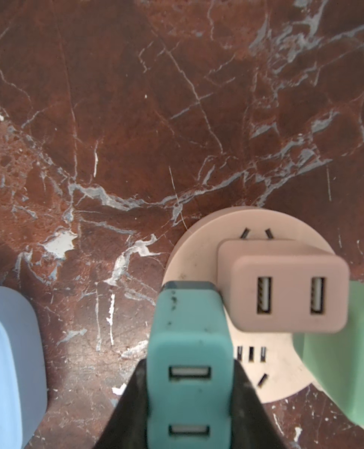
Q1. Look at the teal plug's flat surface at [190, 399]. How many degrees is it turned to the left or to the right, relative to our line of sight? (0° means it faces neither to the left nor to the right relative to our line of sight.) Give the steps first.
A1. Normal (right, down, forward): [-0.04, 0.13, -0.99]
Result: To the left by 1°.

